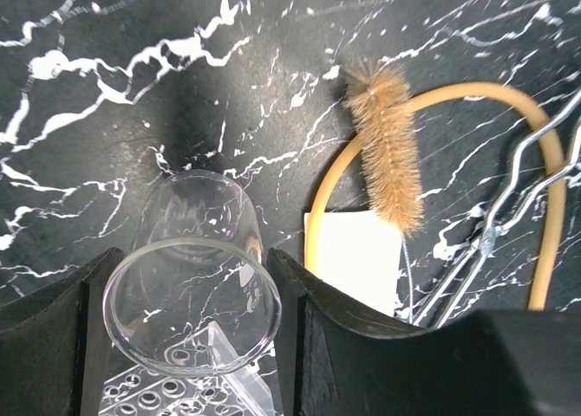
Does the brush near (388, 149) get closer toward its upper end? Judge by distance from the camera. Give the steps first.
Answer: Ends: upper (372, 60); lower (403, 236)
Axis, lower to upper (right, down, forward): x=-0.25, y=-0.87, z=-0.43
Result: yes
